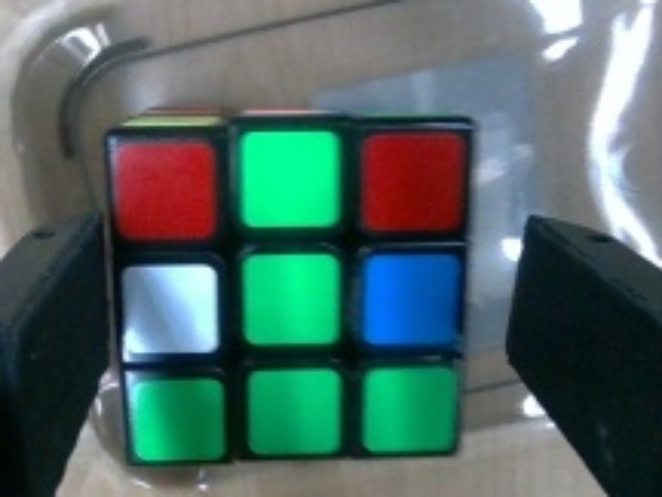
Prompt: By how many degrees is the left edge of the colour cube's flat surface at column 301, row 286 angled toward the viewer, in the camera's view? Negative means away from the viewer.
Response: 2

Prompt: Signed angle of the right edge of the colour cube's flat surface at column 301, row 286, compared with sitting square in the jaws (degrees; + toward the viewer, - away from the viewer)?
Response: 3

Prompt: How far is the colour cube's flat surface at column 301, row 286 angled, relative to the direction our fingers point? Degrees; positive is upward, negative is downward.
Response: 8

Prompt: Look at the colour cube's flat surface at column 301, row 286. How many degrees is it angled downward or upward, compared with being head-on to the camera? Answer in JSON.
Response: {"direction": "down", "degrees": 15}

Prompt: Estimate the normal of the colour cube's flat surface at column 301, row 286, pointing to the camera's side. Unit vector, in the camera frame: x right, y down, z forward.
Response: (0.08, 0.20, -0.98)

